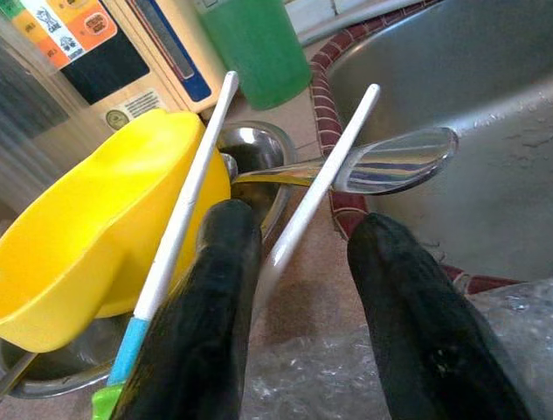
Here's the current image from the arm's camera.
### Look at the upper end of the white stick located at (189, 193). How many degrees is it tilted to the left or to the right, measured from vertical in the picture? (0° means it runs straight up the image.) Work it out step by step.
Ends: upper (234, 71); lower (143, 319)
Result: 20 degrees right

